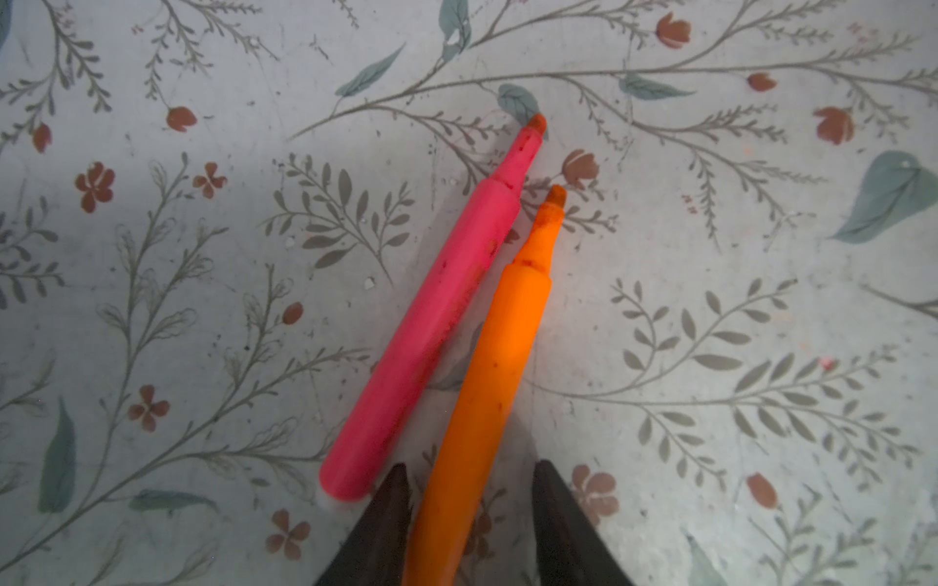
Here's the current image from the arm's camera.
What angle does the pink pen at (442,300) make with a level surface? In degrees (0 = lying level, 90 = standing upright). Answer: 1°
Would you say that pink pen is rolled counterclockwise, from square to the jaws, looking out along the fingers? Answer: no
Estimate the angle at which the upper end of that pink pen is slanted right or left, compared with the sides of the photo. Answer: right by 29°
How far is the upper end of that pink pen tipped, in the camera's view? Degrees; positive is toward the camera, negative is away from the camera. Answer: -1
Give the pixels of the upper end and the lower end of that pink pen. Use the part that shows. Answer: (543,116) and (333,498)
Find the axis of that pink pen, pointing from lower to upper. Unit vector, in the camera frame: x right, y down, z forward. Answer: x=0.50, y=-0.86, z=0.07
